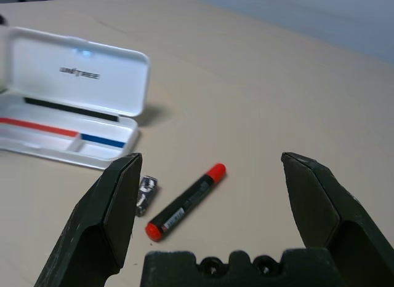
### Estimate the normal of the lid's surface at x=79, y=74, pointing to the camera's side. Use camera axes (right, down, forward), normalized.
[-0.05, 0.19, -0.98]

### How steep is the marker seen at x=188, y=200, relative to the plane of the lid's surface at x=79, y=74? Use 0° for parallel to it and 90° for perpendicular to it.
50°

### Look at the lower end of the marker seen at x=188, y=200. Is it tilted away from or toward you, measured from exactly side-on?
toward

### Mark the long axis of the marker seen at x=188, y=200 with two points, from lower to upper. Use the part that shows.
x=150, y=238 and x=223, y=165

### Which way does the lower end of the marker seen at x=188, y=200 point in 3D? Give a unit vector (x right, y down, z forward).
[-0.59, 0.46, -0.67]

